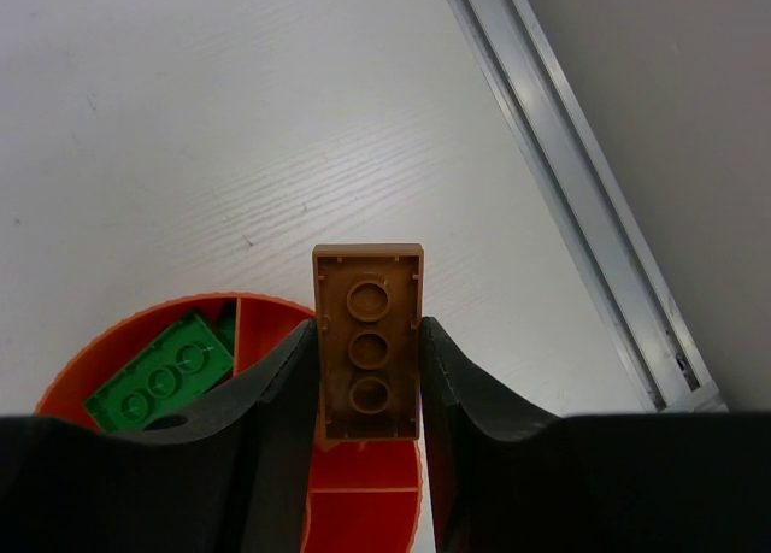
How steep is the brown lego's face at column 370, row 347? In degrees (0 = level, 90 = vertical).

15°

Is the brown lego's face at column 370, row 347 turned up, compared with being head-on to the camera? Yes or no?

no

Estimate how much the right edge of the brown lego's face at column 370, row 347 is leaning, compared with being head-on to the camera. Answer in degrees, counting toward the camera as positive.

-4

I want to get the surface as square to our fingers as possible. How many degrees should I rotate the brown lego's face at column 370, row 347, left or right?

turn it left by 8°

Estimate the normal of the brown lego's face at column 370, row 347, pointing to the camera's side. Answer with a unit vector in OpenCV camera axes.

[0.10, 0.21, -0.97]

